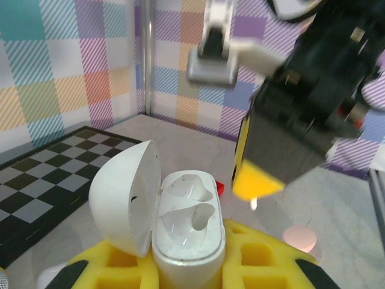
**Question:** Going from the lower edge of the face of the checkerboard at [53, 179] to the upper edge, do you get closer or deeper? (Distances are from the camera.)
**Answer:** Deeper

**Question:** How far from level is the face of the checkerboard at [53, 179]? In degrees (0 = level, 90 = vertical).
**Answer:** 1°

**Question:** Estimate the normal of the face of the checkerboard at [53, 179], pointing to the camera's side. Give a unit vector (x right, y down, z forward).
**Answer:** (0.09, -0.88, -0.47)

